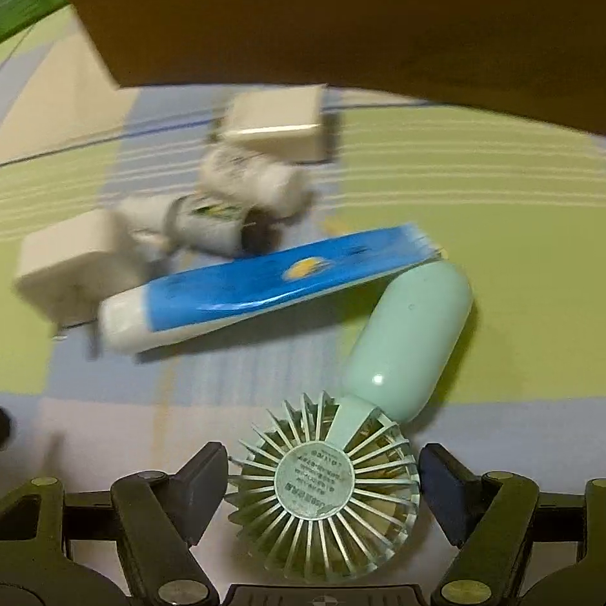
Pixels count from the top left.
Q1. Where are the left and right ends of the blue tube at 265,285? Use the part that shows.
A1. 97,338 and 435,237

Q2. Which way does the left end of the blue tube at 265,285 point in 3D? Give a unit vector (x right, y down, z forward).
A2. [-0.96, 0.28, 0.05]

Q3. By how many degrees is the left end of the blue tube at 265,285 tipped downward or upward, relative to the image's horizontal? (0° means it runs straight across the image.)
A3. down by 17 deg

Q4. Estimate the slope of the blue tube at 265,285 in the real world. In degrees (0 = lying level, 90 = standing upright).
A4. 0 deg

